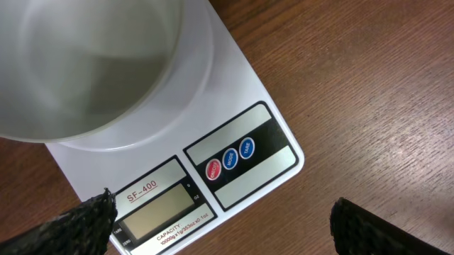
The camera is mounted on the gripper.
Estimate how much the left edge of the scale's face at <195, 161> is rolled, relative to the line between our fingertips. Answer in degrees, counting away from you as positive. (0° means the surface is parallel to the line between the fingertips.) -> -5
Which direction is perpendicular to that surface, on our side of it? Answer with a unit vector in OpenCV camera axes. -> x=0.09, y=0.05, z=-0.99
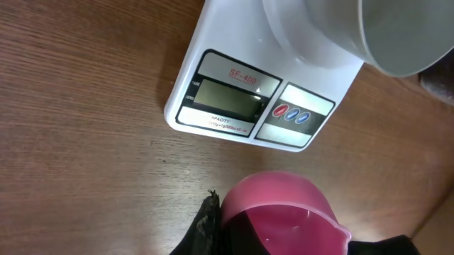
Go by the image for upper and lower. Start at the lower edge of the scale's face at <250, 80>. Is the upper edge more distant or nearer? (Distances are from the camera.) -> nearer
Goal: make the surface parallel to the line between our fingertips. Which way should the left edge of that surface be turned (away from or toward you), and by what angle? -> turn it 23° away from me
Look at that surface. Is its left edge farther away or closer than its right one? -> closer
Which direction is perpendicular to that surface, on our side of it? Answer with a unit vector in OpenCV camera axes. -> x=0.38, y=0.54, z=-0.75
